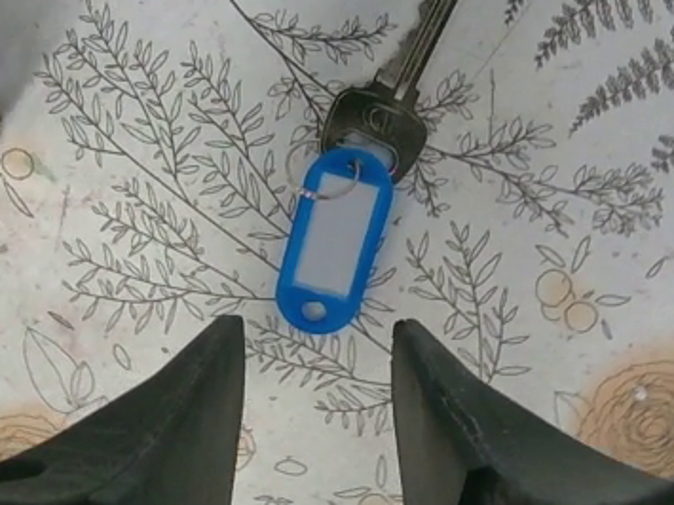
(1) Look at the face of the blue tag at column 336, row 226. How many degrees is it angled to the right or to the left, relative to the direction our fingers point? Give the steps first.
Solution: Normal (right, down, forward): x=-0.01, y=0.30, z=-0.95
Fingers: x=-0.01, y=-0.77, z=0.63
Result: To the left by 2°.
